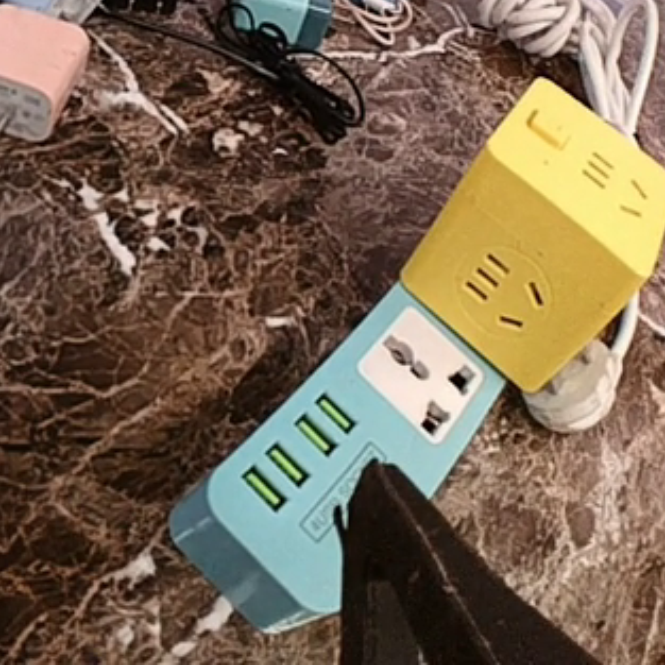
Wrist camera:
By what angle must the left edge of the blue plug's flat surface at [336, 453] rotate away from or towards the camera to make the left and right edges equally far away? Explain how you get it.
Normal (right, down, forward): x=0.42, y=-0.49, z=-0.76
Result: Turn it away from the camera by 28 deg

